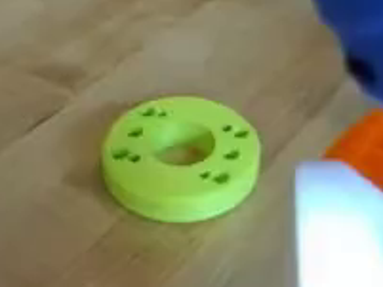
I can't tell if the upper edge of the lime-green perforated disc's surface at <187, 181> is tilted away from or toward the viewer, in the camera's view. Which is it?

Away

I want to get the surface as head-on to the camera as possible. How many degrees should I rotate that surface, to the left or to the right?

Turn it right by 4 degrees

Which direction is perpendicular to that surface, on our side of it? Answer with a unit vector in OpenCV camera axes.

[-0.04, -0.73, -0.68]

